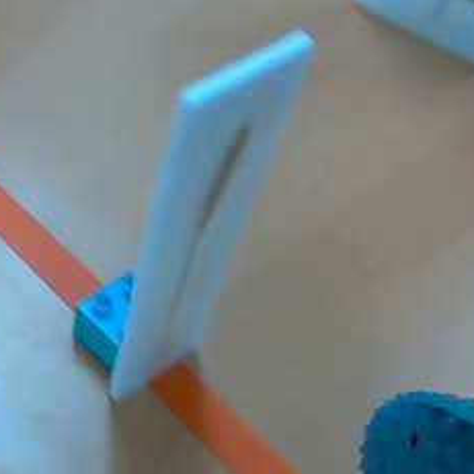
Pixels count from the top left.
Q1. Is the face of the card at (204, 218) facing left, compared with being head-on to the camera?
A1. No.

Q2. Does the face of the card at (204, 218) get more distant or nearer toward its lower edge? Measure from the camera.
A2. More distant.

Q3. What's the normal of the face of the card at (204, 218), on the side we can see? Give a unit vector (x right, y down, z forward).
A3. (0.70, 0.61, -0.36)

